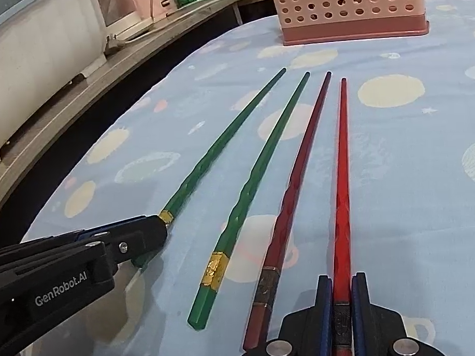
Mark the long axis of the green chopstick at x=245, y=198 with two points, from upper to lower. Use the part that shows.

x=308, y=72 and x=193, y=328

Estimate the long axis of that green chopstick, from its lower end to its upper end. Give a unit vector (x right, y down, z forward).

x=0.35, y=-0.69, z=0.64

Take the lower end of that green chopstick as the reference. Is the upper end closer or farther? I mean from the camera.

farther

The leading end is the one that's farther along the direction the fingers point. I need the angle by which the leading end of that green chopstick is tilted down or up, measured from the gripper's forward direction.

up by 34°

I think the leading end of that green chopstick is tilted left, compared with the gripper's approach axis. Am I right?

nope

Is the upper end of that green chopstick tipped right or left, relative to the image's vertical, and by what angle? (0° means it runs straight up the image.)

right by 24°

